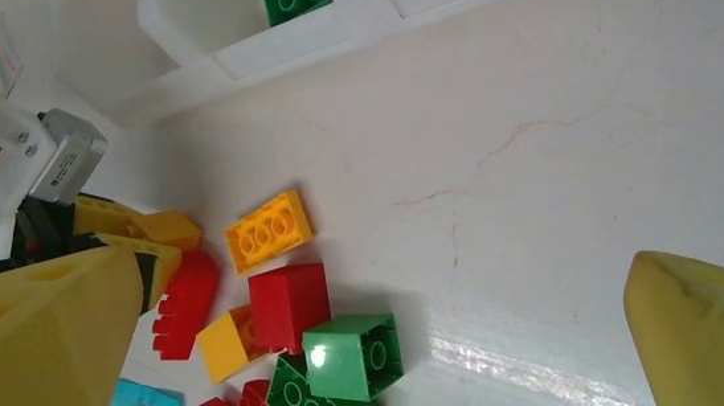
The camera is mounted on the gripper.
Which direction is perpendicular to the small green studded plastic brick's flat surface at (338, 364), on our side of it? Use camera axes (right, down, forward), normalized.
(-0.57, 0.09, -0.81)
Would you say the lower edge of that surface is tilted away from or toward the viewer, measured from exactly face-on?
Away from the viewer.
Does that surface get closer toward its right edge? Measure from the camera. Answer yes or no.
Yes.
